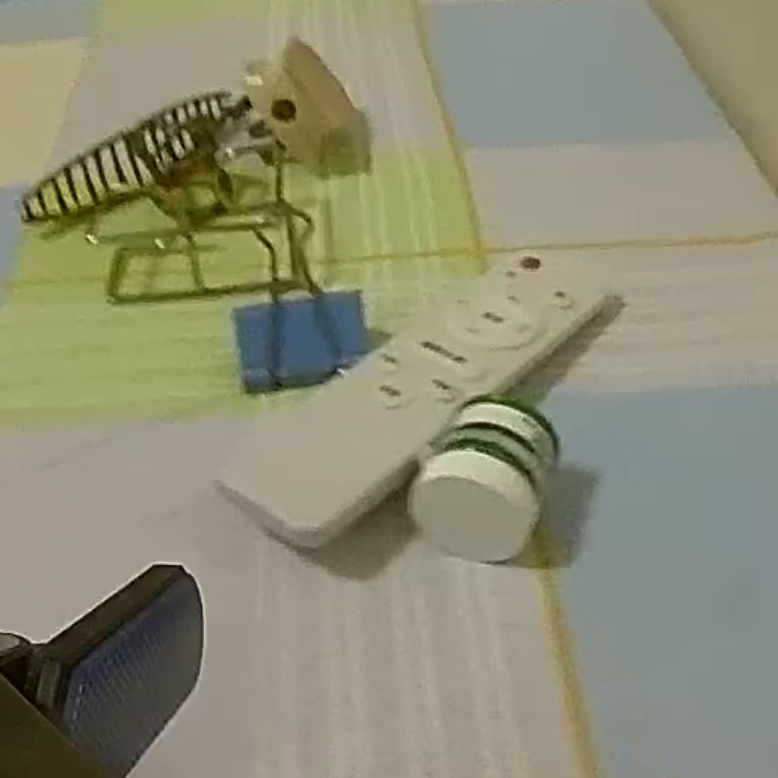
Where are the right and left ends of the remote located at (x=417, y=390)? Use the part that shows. (x=584, y=255) and (x=250, y=524)
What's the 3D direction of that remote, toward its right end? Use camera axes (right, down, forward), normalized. [0.64, -0.50, 0.58]
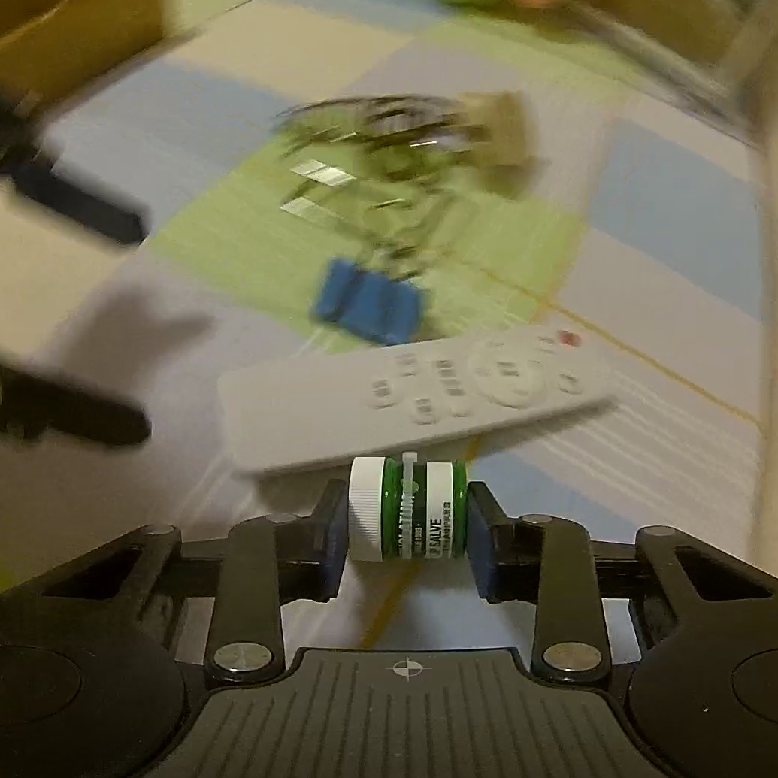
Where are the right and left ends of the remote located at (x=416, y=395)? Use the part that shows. (x=608, y=357) and (x=224, y=430)
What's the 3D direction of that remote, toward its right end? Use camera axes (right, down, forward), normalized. [0.93, -0.17, 0.32]
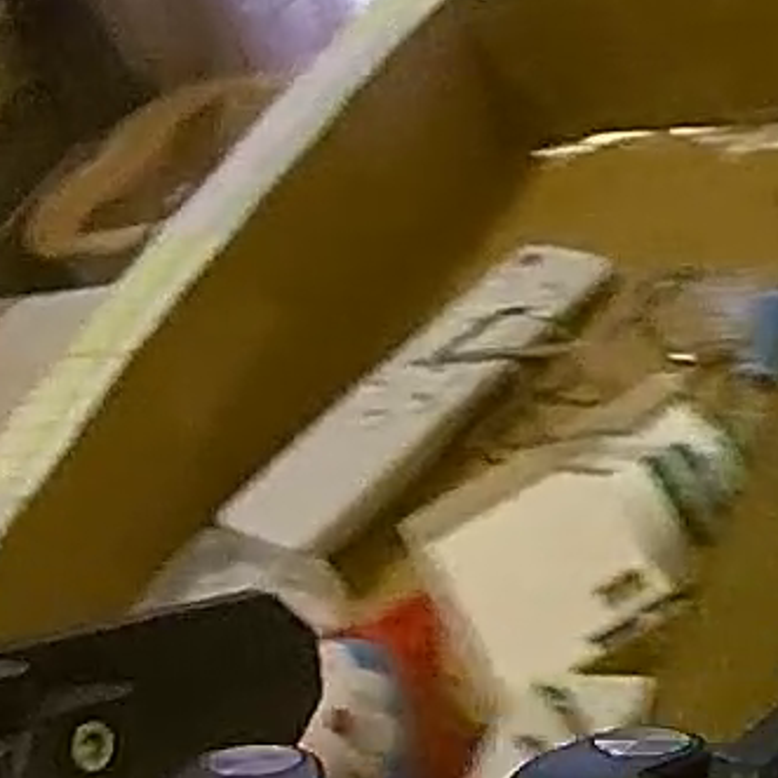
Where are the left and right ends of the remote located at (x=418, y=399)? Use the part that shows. (x=248, y=559) and (x=594, y=242)
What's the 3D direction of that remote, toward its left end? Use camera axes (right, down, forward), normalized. [-0.67, 0.57, -0.48]
